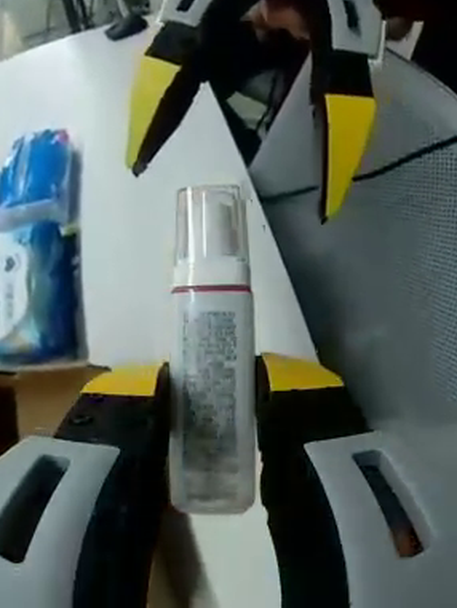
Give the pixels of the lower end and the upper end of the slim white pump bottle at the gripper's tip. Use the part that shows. (211, 515) and (210, 185)
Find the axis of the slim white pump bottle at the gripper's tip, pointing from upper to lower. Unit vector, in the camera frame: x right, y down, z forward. x=0.02, y=0.98, z=-0.19
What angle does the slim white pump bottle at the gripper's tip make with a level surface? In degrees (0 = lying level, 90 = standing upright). 7 degrees
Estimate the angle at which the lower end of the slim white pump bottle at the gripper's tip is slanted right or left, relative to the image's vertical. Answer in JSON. {"direction": "none", "degrees": 0}
